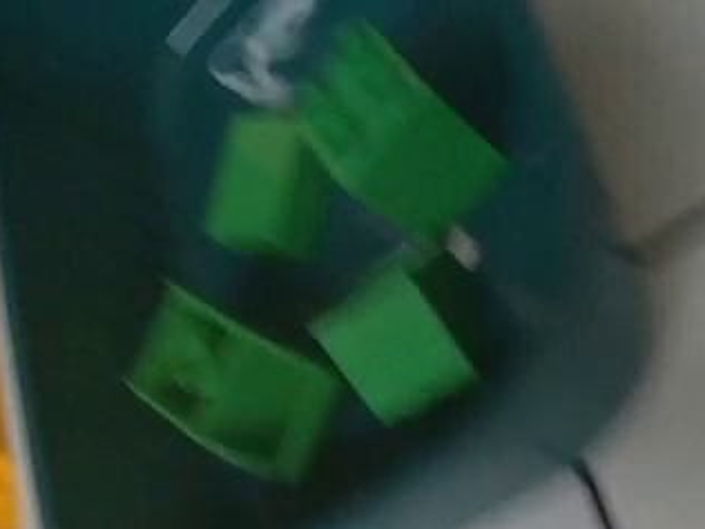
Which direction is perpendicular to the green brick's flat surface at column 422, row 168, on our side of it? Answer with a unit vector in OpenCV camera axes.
(0.40, 0.60, -0.69)

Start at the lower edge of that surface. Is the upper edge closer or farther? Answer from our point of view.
closer

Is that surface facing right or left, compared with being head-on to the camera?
right

